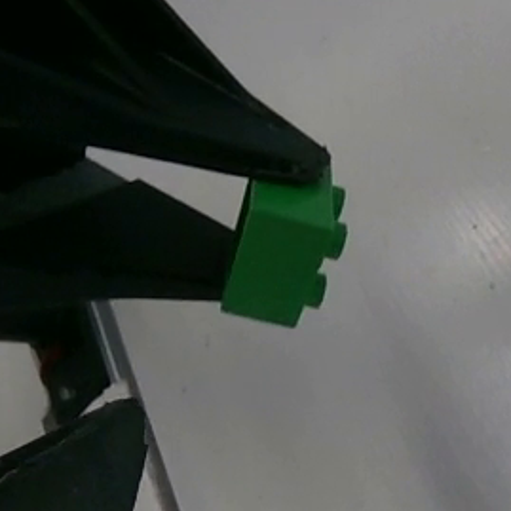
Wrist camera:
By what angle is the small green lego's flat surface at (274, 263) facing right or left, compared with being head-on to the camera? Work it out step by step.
Normal (right, down, forward): x=-0.02, y=0.54, z=-0.84
Result: 0°
